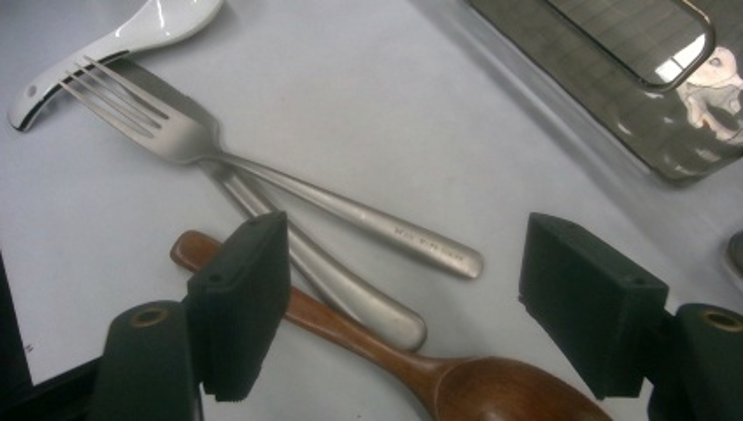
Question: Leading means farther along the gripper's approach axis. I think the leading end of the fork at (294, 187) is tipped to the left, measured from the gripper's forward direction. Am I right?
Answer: Yes.

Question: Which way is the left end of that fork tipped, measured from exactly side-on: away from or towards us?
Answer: Away.

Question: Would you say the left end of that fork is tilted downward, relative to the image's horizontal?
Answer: No.

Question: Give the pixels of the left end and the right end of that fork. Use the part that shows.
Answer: (58, 85) and (482, 267)

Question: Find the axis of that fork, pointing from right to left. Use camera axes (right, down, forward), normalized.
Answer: x=-0.91, y=-0.39, z=0.15

